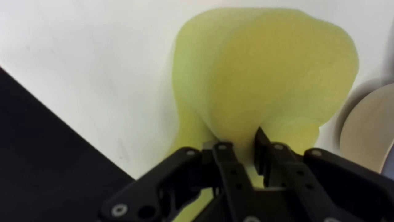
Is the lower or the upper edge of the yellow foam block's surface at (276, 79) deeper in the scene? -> The lower edge
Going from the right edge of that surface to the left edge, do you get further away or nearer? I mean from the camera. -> Nearer
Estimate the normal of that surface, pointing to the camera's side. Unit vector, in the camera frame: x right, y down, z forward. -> [0.29, 0.37, -0.88]
